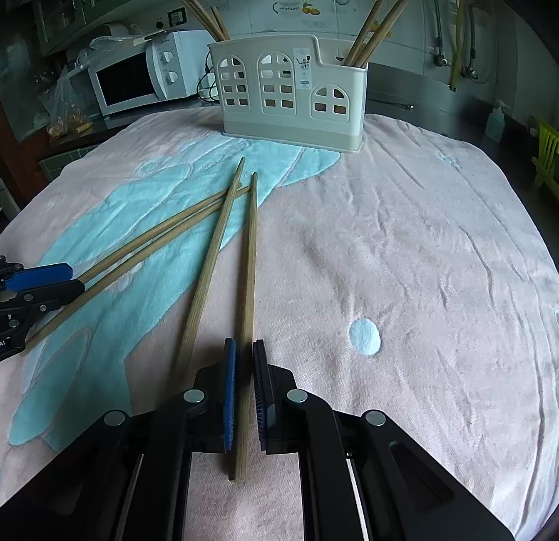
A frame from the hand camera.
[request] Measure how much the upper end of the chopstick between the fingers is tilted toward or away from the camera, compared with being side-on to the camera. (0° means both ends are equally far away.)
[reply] Away by 40 deg
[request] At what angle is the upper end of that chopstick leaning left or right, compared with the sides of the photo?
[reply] Right by 3 deg
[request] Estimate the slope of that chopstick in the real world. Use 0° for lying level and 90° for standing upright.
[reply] 0 deg
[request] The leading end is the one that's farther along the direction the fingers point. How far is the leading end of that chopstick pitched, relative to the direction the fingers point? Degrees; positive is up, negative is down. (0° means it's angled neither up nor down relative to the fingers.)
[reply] 38
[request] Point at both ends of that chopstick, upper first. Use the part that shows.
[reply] x=254, y=172 and x=238, y=481
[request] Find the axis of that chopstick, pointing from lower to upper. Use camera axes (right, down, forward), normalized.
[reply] x=-0.03, y=-0.77, z=0.64
